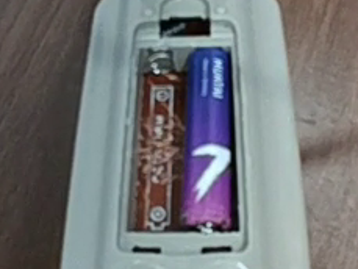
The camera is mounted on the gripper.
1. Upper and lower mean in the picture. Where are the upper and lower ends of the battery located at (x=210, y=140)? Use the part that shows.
(x=210, y=49) and (x=208, y=232)
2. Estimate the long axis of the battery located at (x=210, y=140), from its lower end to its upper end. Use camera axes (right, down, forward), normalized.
[0.04, -0.87, 0.49]
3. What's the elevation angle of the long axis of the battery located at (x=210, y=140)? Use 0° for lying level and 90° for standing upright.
17°
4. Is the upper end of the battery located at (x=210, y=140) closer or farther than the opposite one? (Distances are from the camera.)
farther
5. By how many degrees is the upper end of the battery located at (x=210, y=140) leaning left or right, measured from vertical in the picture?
1° right
